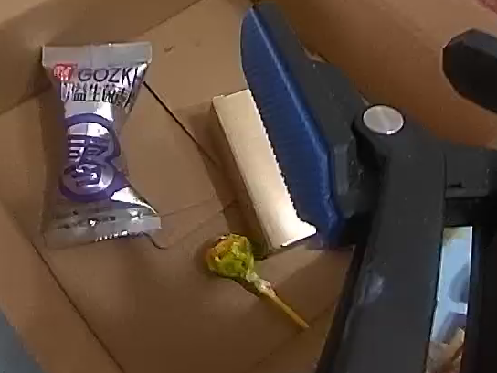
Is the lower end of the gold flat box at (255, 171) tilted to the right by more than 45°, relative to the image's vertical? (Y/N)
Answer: N
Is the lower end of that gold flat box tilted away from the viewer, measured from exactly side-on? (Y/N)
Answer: N
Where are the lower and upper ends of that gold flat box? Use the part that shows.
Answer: (284, 249) and (225, 93)
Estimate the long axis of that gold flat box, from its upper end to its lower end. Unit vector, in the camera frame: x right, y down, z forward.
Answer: x=0.34, y=0.91, z=-0.22
